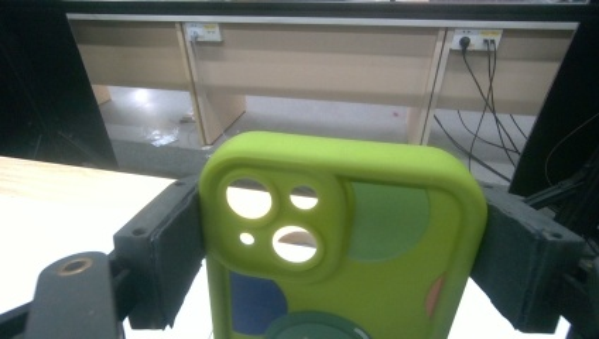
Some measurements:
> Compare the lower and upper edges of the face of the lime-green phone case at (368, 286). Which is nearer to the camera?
Upper.
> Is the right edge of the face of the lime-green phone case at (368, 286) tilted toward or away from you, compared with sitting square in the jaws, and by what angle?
7° toward.
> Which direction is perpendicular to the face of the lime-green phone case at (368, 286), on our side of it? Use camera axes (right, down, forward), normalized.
x=-0.11, y=0.30, z=-0.95
